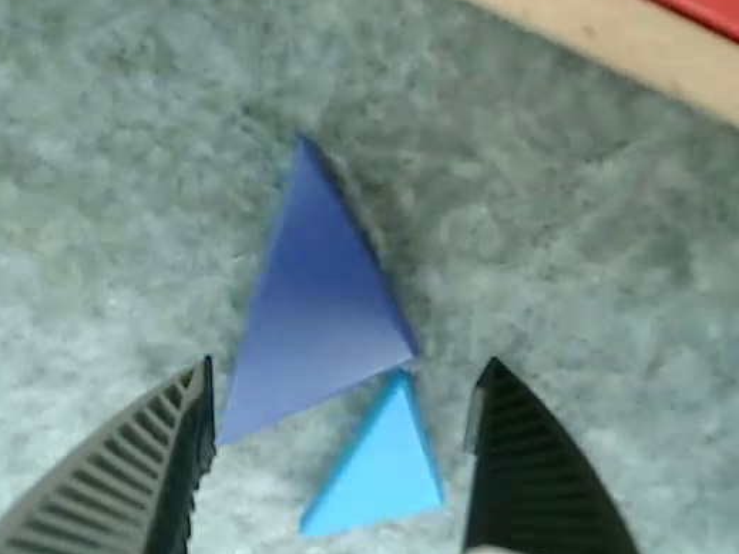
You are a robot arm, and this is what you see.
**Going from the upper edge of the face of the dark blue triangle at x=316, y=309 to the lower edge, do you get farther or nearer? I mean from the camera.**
Farther.

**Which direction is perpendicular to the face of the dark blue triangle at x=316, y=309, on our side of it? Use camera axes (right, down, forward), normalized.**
(0.04, 0.28, -0.96)

